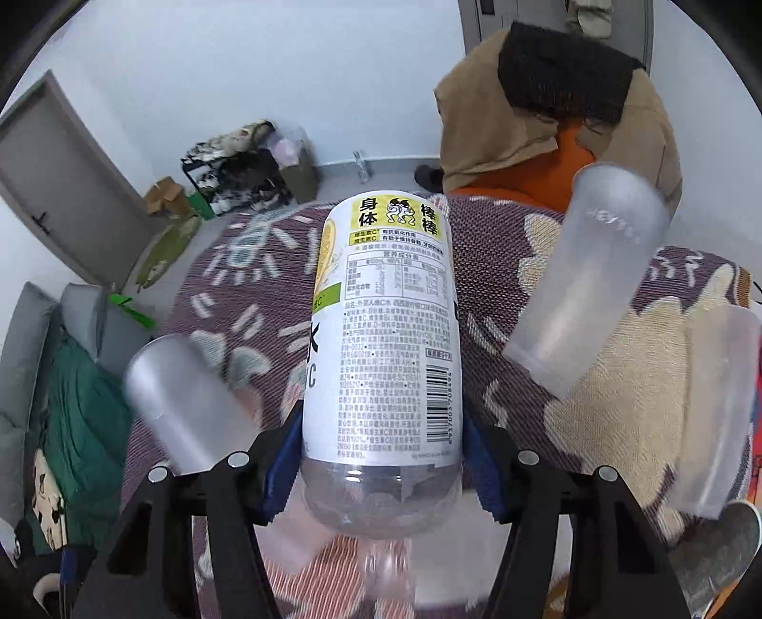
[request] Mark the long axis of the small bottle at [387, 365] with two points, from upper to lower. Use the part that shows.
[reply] [382, 191] and [391, 538]
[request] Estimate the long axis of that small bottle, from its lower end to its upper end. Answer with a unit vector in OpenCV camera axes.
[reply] (-0.02, -0.93, 0.36)
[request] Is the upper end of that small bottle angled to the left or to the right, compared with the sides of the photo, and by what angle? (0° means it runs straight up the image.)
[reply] 1° to the left
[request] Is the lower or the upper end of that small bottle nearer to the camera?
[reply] the lower end
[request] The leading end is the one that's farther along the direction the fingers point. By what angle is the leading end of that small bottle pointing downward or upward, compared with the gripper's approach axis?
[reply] 58° upward
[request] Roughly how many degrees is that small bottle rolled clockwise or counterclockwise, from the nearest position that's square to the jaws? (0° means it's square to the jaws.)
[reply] 1° counterclockwise
